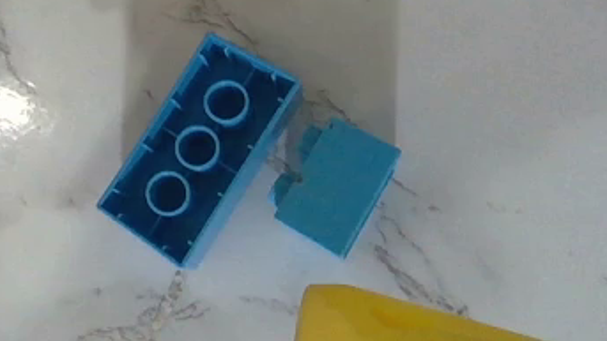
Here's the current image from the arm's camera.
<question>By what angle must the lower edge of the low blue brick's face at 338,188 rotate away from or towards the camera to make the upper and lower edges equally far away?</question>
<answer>Turn it away from the camera by 8°</answer>
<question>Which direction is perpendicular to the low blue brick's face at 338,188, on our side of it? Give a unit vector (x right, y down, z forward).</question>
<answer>x=-0.05, y=-0.15, z=-0.99</answer>
